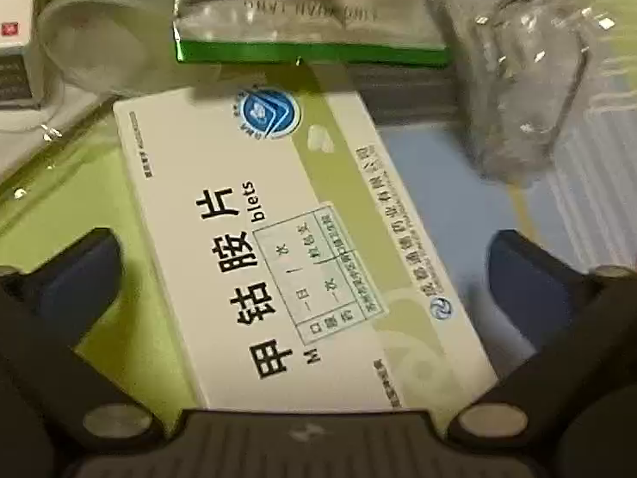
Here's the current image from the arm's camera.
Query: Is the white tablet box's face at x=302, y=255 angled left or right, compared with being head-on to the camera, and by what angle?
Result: 10° right.
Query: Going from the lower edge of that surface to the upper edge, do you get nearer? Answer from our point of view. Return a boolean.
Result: False
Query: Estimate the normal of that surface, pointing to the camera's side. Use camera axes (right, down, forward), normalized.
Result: [0.19, -0.38, -0.90]
